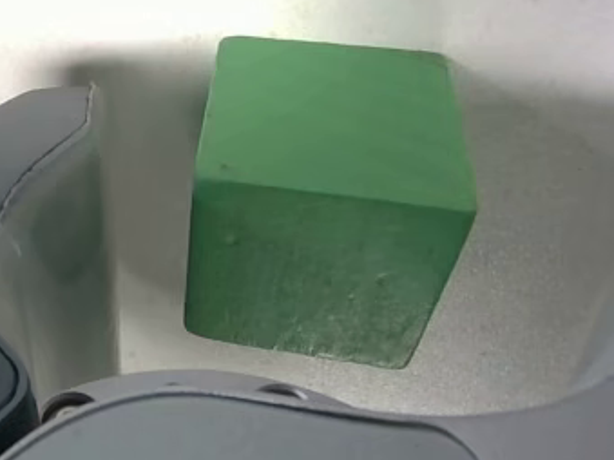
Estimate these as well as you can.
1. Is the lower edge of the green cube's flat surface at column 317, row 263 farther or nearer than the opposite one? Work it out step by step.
Normal (right, down, forward): (-0.04, 0.63, -0.77)
Result: Farther.
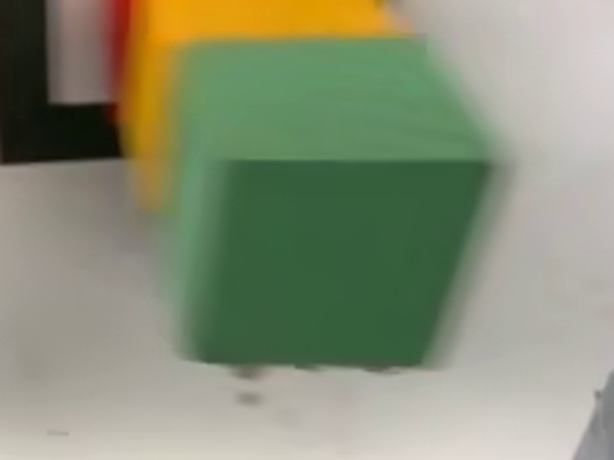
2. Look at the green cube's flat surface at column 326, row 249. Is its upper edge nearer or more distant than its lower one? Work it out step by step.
Normal (right, down, forward): (0.19, 0.56, -0.80)
Result: Nearer.
